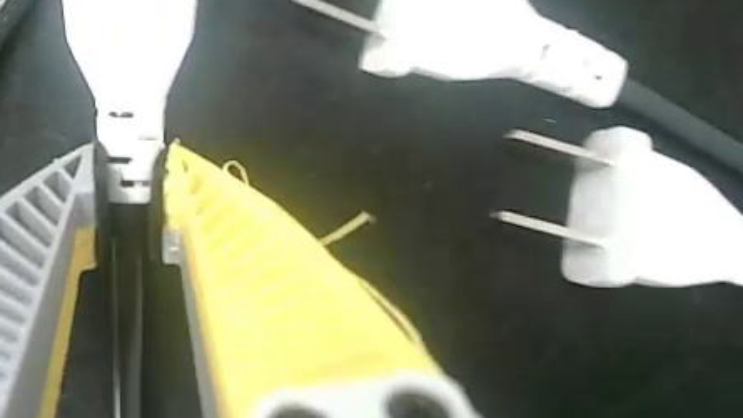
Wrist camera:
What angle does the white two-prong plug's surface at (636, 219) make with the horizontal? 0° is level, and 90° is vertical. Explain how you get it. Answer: Normal (right, down, forward): x=-0.13, y=0.26, z=-0.96
Up: x=0.24, y=0.21, z=-0.95
Result: 22 degrees
